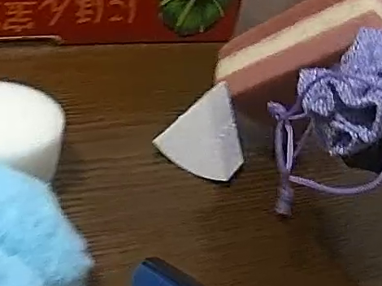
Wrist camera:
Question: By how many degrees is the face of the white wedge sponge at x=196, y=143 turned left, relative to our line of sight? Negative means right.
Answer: 25

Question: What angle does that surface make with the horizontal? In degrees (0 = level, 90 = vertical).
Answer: 80 deg

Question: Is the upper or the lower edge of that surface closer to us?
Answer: The upper edge

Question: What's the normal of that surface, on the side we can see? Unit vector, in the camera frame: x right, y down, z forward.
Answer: x=-0.42, y=0.26, z=-0.87

